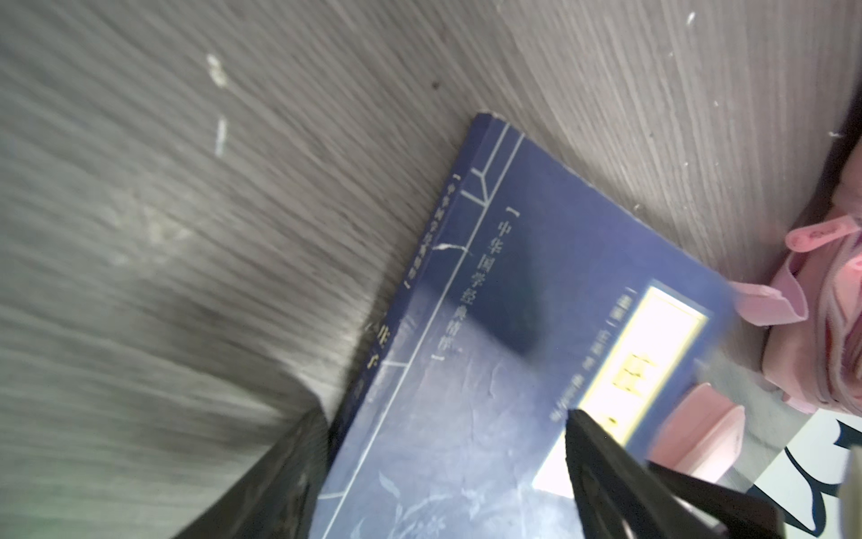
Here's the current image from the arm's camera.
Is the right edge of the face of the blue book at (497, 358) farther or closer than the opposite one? Farther.
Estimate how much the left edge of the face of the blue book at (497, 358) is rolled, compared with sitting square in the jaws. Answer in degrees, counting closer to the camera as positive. 16
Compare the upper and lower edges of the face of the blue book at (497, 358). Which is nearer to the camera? Upper.
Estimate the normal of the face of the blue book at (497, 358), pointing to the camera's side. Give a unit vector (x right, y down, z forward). x=0.25, y=0.35, z=-0.90
